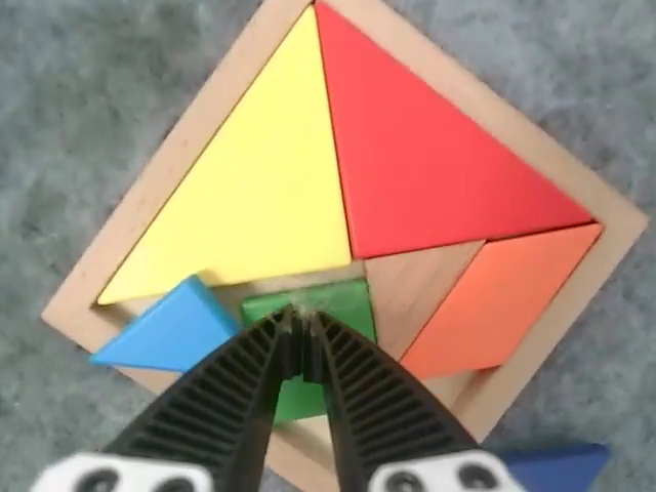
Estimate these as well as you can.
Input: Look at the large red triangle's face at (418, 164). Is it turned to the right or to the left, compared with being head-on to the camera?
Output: Right.
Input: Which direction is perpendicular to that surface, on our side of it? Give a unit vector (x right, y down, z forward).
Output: x=0.08, y=0.07, z=-0.99
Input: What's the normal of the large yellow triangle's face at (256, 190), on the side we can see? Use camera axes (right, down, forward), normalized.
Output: x=0.01, y=0.07, z=-1.00
